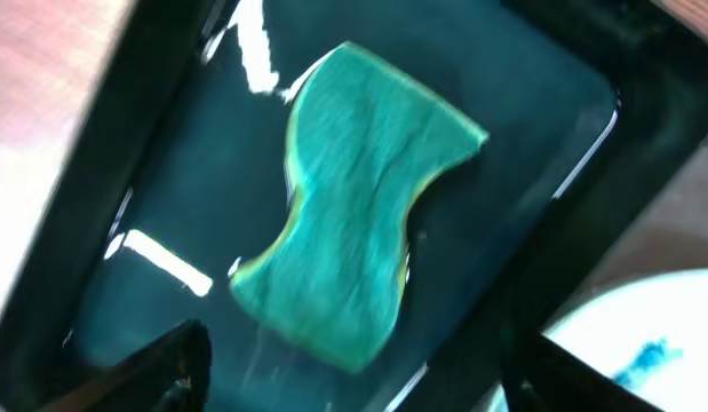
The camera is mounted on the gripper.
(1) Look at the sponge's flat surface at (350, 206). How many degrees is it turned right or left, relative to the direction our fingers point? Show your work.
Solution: Normal (right, down, forward): (-0.04, 0.24, -0.97)
Fingers: (0.00, -0.44, 0.90)
Result: Left by 2°.
